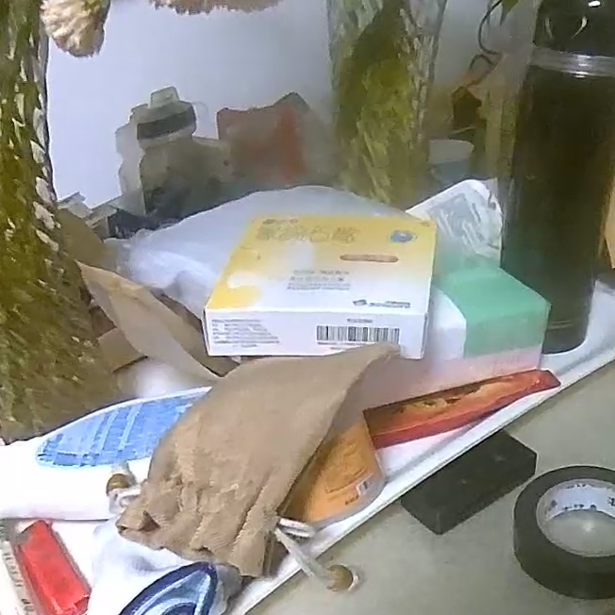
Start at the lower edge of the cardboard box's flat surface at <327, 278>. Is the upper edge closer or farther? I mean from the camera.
Farther
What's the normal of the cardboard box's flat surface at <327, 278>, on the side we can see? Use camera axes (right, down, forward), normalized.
x=-0.04, y=-0.82, z=-0.57
